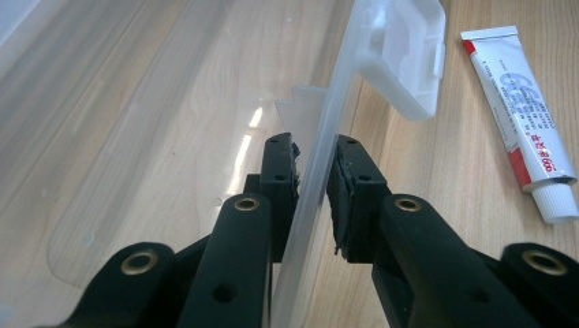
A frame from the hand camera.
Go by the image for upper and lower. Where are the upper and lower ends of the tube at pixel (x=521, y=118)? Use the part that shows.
(x=483, y=21) and (x=563, y=221)
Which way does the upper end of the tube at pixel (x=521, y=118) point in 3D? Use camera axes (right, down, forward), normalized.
[0.06, -0.88, 0.48]
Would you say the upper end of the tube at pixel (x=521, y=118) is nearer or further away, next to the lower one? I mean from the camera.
Further away.
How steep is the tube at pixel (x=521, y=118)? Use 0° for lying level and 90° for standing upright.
5 degrees.
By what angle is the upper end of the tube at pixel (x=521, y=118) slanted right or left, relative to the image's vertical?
22 degrees left.
